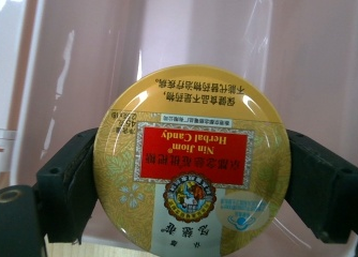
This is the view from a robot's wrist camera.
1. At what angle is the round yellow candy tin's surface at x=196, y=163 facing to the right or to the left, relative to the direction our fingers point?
left by 2°
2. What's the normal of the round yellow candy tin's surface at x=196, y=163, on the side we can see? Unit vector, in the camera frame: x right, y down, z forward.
[0.05, 0.01, -1.00]
